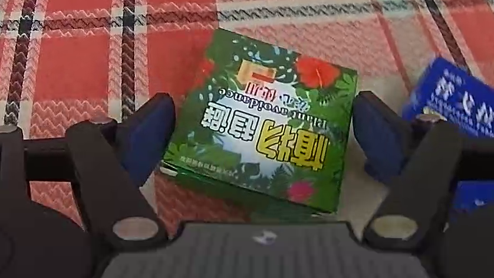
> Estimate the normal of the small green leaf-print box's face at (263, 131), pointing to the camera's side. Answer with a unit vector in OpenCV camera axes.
(0.10, -0.36, -0.93)
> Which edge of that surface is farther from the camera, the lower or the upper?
The upper edge
